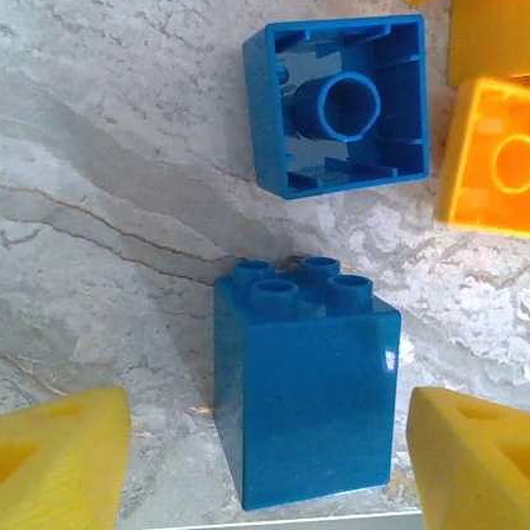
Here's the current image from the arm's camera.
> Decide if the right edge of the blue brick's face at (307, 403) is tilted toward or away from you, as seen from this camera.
away
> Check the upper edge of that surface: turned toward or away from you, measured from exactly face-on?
toward
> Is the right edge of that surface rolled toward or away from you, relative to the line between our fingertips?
away
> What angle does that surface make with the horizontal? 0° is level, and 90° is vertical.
3°
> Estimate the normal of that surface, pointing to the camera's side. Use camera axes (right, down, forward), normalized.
x=0.22, y=0.26, z=-0.94
